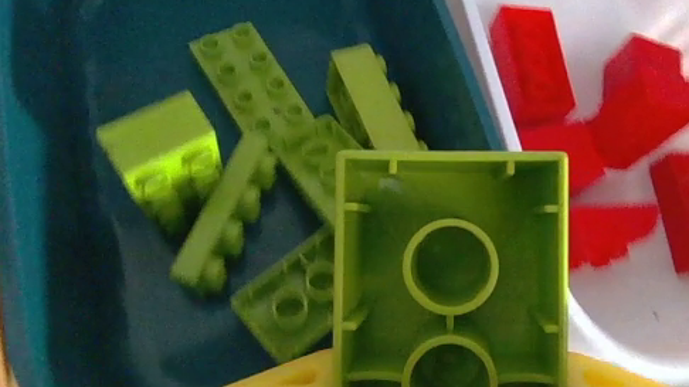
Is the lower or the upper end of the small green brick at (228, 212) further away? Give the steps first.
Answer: Ends: upper (267, 138); lower (188, 290)
Axis, lower to upper (right, down, forward): [0.35, -0.85, 0.39]
Result: Upper
